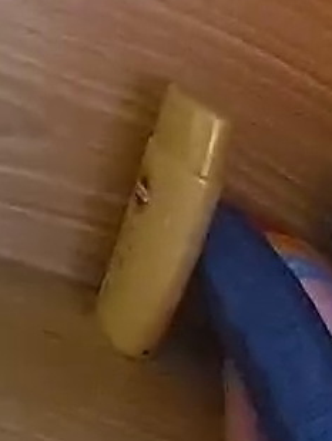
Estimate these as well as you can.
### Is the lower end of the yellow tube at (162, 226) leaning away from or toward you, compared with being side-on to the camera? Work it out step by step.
Ends: lower (114, 351); upper (202, 98)
Axis, upper to lower (right, down, forward): [-0.38, 0.88, 0.27]
Result: Away from me.

